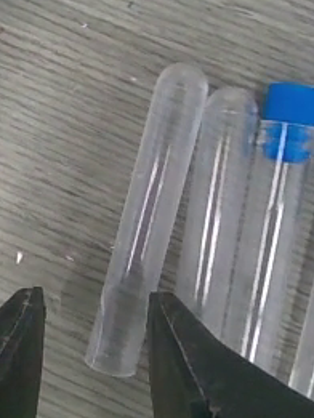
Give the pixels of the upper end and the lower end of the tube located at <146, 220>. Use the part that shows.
<190, 64> and <103, 373>

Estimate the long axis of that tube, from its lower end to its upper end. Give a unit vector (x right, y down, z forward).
x=0.27, y=-0.96, z=-0.09

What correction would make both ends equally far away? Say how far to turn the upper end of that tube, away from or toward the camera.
turn it away from the camera by 7 deg

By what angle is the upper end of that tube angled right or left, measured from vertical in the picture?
right by 16 deg

